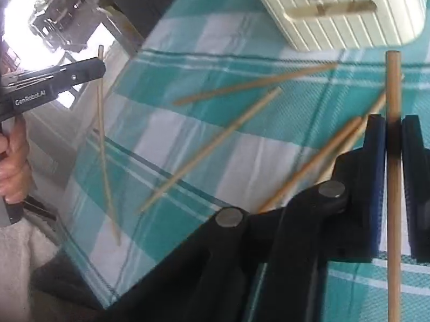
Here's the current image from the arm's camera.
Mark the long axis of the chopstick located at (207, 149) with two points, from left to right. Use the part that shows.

(138, 211) and (279, 87)

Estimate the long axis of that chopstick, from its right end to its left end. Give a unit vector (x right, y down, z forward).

x=-0.73, y=0.62, z=0.29

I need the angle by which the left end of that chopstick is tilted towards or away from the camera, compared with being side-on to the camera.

18 degrees away

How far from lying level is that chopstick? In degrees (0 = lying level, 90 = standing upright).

1 degree

